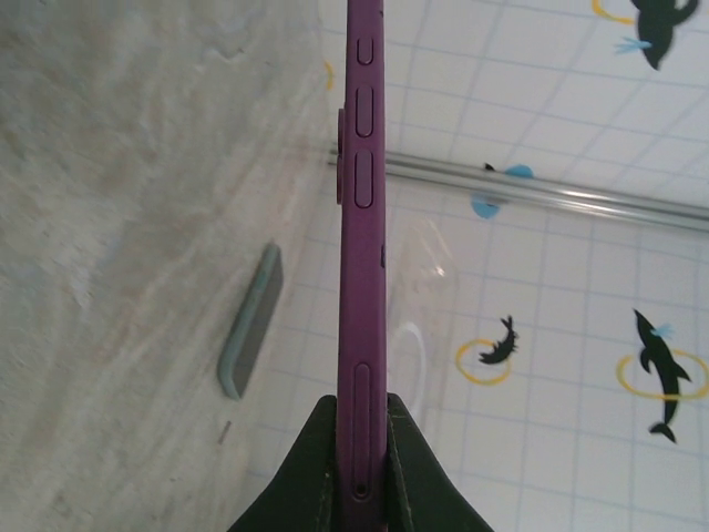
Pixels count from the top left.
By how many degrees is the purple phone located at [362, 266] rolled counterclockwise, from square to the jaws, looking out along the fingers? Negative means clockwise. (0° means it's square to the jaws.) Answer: -1
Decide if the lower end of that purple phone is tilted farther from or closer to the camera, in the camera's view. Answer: Closer
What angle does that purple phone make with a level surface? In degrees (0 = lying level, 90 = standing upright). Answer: 12°
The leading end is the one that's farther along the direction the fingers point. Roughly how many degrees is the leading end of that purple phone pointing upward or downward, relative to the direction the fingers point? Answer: Up by 48°
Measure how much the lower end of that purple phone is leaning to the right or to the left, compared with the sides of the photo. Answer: 0°
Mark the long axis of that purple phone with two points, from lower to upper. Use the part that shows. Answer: [362, 530] and [363, 0]
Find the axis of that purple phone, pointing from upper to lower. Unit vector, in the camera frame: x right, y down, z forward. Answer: (-0.01, 0.97, -0.25)
